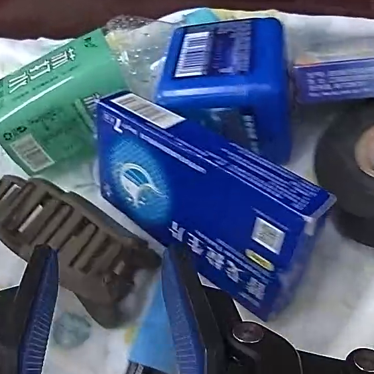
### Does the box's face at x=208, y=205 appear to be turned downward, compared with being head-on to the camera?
yes

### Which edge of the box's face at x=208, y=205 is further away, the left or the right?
the left edge

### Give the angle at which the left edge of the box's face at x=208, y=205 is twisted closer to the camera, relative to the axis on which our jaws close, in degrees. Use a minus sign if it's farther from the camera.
-51

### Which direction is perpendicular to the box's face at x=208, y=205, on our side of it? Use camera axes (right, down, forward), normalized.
x=-0.67, y=0.38, z=-0.63

